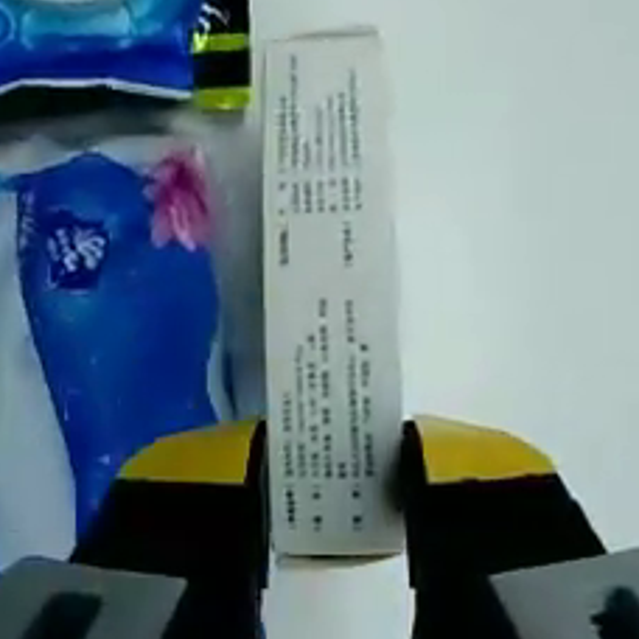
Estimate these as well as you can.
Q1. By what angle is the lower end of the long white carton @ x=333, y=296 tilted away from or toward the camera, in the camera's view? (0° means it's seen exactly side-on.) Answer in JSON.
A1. {"direction": "toward", "degrees": 8}

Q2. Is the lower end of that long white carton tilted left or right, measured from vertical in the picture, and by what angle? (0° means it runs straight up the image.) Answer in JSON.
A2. {"direction": "none", "degrees": 0}

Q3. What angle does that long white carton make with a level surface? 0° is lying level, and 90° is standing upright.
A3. 5°

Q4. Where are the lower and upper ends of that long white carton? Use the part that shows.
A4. x=333, y=560 and x=333, y=29

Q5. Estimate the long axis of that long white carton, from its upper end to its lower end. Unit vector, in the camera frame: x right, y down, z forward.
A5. [-0.01, 1.00, -0.07]

